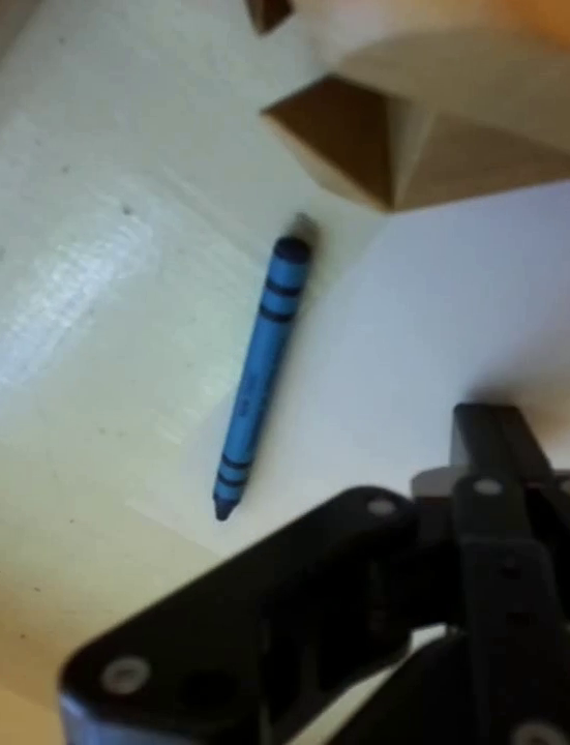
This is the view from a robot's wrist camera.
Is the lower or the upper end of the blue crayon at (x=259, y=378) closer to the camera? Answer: Upper.
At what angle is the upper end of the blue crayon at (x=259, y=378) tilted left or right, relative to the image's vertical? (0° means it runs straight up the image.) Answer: 15 degrees right.
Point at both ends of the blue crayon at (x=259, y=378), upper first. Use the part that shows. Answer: (x=297, y=237) and (x=220, y=520)
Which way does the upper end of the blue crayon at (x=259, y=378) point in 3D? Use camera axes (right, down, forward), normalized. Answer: x=0.22, y=-0.73, z=-0.64
